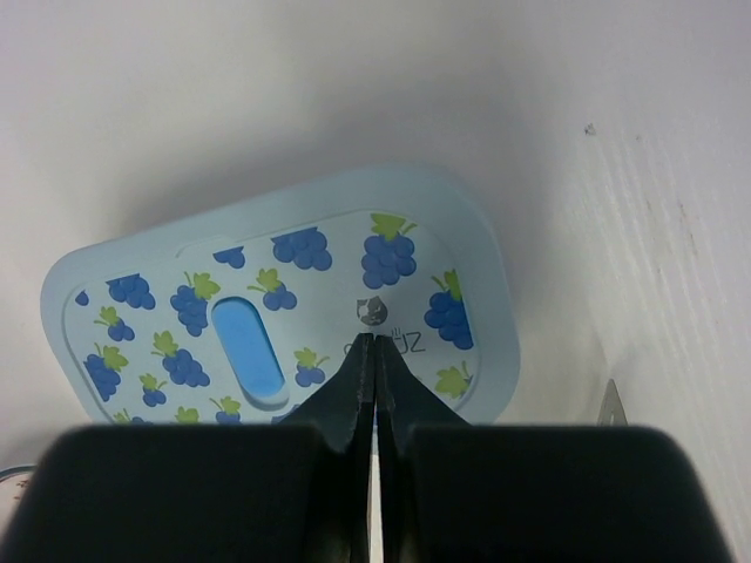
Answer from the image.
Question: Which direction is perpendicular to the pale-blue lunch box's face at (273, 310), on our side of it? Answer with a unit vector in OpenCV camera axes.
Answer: (-0.25, 0.28, -0.93)

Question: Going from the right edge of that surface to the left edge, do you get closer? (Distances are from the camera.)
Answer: No.

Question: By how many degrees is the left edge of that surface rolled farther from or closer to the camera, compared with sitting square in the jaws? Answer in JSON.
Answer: {"direction": "farther", "degrees": 14}

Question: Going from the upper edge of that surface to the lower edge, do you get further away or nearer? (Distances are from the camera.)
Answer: Further away.

